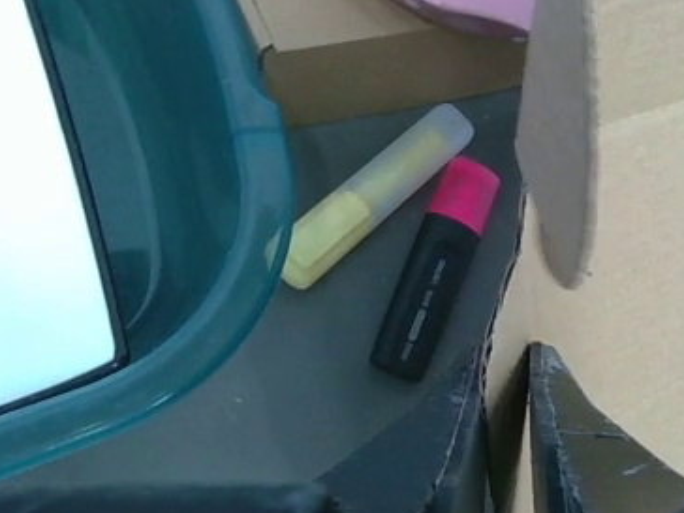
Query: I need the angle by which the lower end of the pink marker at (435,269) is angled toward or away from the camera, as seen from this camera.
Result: toward by 22°
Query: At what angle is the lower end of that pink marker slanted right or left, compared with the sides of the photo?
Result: left by 23°
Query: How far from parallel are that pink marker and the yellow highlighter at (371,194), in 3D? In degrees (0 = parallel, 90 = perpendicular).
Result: 21°
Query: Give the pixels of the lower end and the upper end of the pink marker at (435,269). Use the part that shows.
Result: (391,374) and (479,164)
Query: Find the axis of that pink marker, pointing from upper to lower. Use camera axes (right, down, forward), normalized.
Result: (-0.40, 0.85, -0.33)
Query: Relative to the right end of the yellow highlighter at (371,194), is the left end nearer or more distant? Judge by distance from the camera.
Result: nearer
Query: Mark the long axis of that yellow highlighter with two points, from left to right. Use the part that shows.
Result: (279,275) and (462,114)
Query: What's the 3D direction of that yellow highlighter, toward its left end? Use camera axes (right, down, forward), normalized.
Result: (-0.66, 0.62, -0.42)
